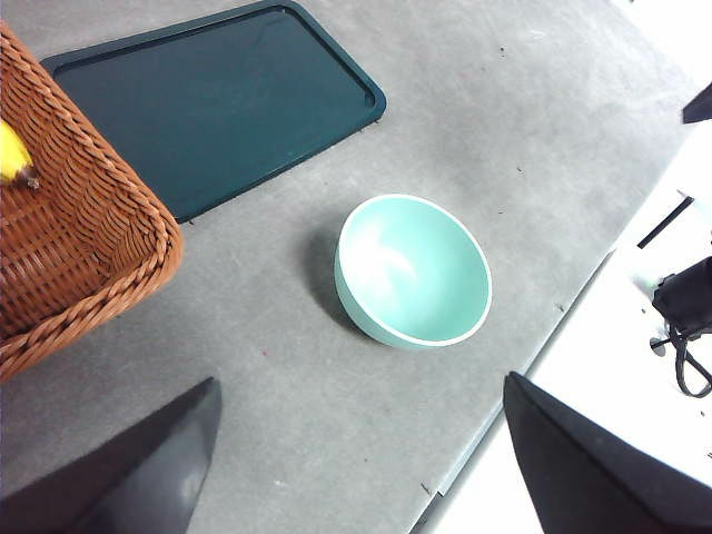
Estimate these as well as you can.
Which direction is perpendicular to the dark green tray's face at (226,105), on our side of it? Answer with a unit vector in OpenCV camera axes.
x=0.36, y=-0.46, z=-0.81
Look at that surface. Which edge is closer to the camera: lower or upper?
the lower edge
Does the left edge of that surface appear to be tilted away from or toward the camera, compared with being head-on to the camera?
toward the camera
